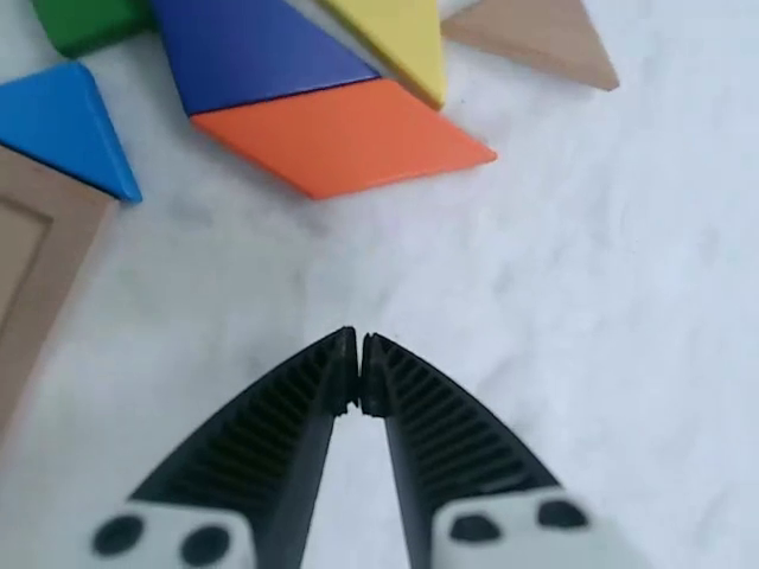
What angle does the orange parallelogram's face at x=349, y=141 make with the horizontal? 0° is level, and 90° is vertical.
2°

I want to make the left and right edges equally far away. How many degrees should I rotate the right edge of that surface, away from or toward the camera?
turn it 2° toward the camera

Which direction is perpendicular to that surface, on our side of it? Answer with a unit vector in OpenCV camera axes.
x=0.08, y=0.11, z=-0.99

